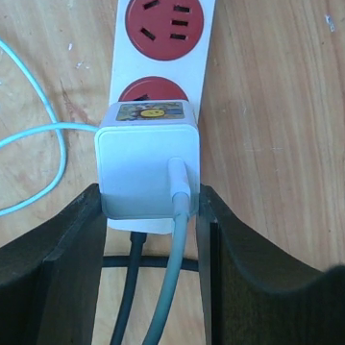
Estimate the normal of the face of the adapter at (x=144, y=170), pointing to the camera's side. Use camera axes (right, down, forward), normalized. x=0.02, y=0.39, z=-0.92
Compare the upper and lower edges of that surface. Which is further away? the lower edge
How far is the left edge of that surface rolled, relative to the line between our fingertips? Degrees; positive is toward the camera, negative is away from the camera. 1
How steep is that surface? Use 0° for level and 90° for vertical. 3 deg
